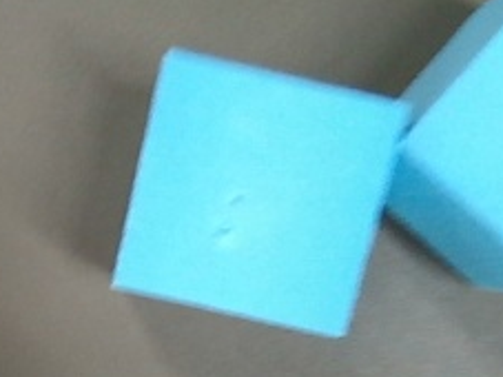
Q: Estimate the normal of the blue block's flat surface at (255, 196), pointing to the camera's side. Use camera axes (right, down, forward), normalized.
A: x=0.15, y=-0.05, z=-0.99
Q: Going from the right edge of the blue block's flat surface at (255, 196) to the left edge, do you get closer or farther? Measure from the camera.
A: Closer.
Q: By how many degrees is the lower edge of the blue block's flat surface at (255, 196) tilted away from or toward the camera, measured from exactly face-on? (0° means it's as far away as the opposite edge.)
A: 2° toward.
